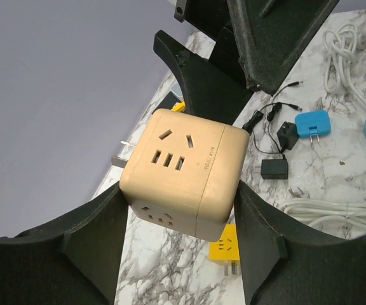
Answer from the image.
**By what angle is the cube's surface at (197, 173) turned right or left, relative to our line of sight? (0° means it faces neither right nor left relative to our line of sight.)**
1 deg left

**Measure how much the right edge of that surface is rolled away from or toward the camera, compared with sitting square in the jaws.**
2 deg toward the camera

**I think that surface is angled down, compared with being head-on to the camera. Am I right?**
no

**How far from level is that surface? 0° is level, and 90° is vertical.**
23 deg

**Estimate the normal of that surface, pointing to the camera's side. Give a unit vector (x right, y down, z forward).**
[-0.07, -0.47, -0.88]

